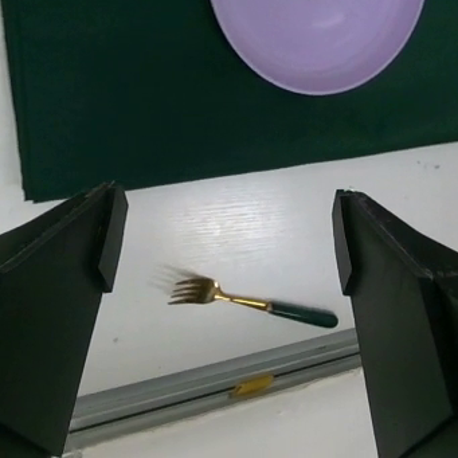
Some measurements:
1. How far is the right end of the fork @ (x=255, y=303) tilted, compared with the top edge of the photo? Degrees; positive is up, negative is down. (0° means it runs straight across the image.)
-13
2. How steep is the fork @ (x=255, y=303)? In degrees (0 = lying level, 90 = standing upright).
4 degrees.
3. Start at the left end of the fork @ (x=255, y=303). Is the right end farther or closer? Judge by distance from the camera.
Farther.
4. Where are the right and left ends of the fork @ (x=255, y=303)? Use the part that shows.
(x=337, y=322) and (x=174, y=284)
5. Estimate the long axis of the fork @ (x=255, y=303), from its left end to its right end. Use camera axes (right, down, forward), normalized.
x=0.85, y=0.26, z=0.46
